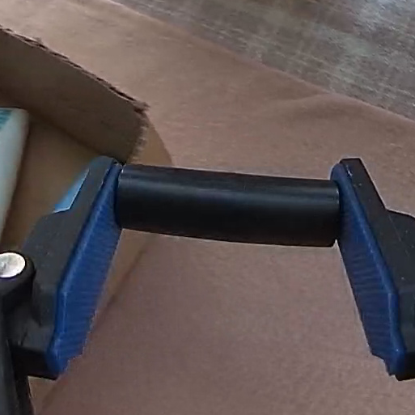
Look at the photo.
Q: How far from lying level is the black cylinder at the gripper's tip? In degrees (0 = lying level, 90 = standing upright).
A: 4°.
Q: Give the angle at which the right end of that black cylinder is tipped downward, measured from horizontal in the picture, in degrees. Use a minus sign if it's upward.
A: 5
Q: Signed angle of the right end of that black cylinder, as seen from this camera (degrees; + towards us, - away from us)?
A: 2
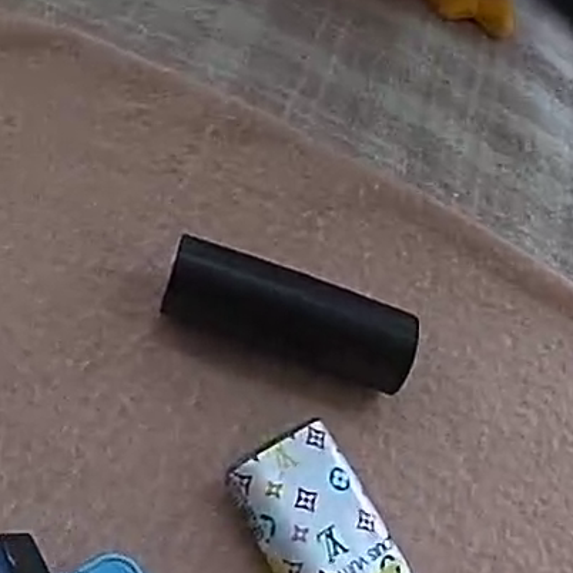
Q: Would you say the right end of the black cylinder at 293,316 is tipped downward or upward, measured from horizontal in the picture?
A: Down.
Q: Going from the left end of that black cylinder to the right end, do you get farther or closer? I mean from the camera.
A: Farther.
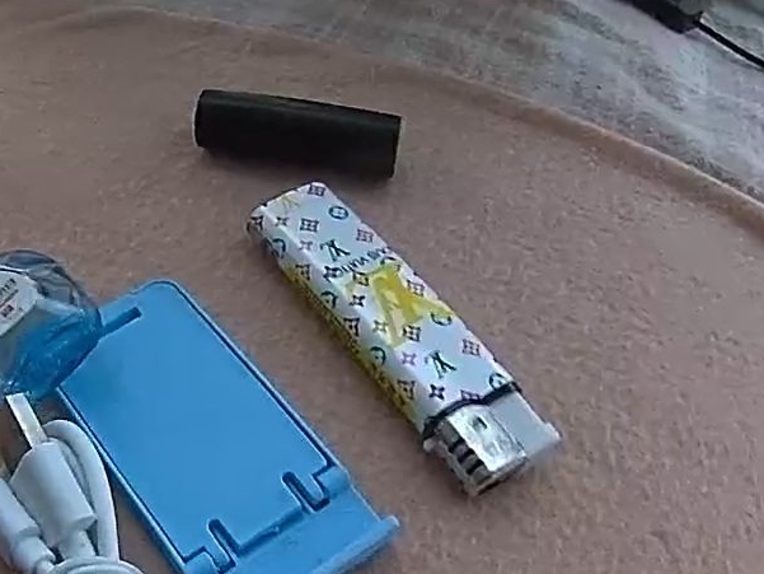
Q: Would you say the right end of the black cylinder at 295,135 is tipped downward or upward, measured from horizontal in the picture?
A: Down.
